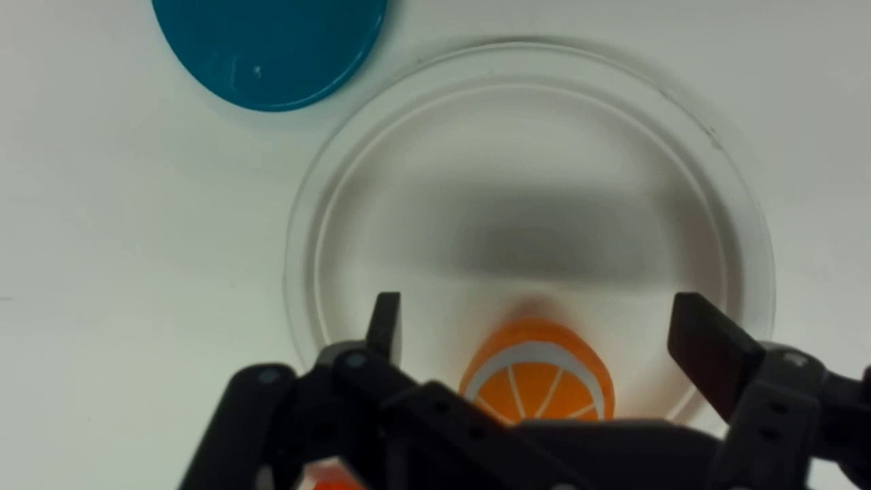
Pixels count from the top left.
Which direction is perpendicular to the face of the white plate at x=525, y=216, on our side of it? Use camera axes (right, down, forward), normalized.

[-0.19, 0.21, -0.96]

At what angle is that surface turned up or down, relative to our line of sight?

9° down

